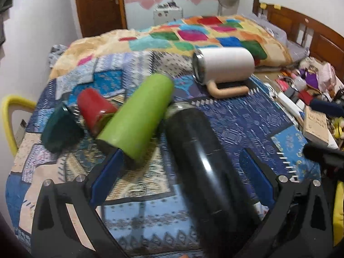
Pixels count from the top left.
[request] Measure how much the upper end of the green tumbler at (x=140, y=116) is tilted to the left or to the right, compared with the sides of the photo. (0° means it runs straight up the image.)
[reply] Right by 32 degrees.
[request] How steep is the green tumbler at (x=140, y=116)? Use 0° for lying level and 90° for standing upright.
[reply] 1 degree.
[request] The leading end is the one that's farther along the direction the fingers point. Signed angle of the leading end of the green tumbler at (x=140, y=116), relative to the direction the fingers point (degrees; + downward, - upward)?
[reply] -27
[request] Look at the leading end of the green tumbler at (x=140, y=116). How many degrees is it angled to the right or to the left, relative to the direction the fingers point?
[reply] Right by 17 degrees.
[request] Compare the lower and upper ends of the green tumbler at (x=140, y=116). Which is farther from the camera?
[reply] Upper.
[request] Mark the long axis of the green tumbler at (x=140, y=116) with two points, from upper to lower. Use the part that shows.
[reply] (x=168, y=74) and (x=114, y=160)
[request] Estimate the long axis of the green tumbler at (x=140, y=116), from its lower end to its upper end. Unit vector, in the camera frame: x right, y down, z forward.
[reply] (0.30, -0.74, 0.60)
